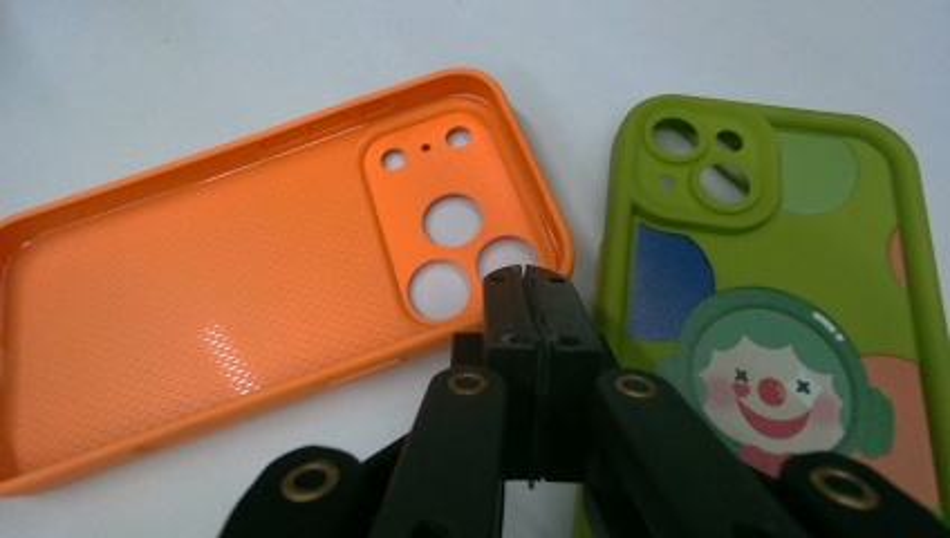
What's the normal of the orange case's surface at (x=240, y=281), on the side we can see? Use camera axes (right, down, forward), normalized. [-0.07, -0.35, -0.93]
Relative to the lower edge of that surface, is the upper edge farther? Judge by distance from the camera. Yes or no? Yes
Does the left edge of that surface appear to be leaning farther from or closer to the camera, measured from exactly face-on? Farther from the camera
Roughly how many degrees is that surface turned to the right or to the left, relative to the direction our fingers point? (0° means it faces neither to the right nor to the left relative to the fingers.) To the left by 6 degrees
